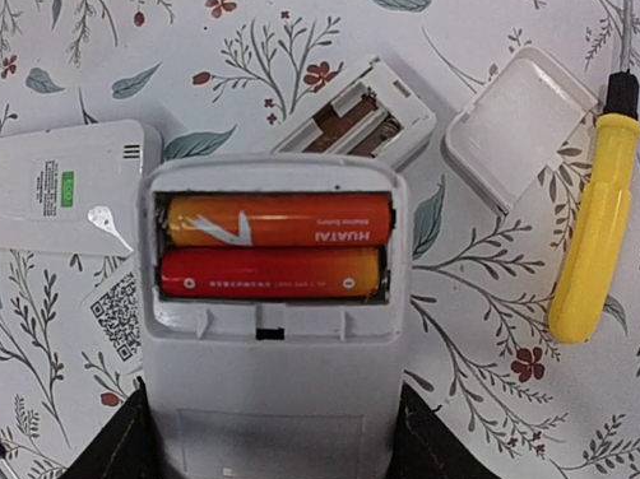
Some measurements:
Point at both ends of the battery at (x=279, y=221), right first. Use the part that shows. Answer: (x=392, y=222) and (x=167, y=219)
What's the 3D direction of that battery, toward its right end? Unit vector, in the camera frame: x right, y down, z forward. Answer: x=1.00, y=0.01, z=0.03
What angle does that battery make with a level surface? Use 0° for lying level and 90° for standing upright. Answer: 10°
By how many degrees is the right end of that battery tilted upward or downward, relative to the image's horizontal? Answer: 1° downward
